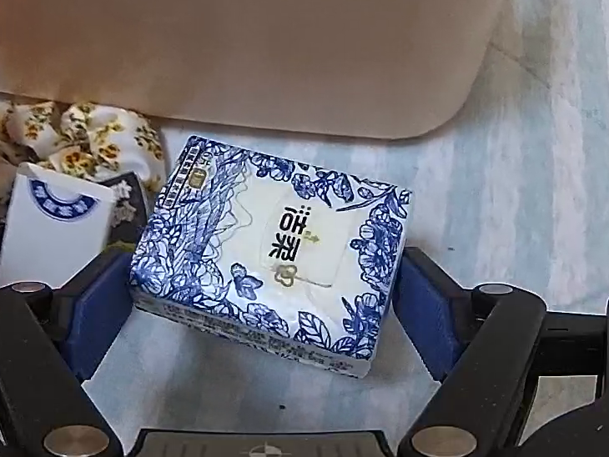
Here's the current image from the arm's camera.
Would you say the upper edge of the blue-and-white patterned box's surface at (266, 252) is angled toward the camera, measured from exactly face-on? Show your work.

Normal (right, down, forward): (-0.02, -0.40, -0.92)
Result: No.

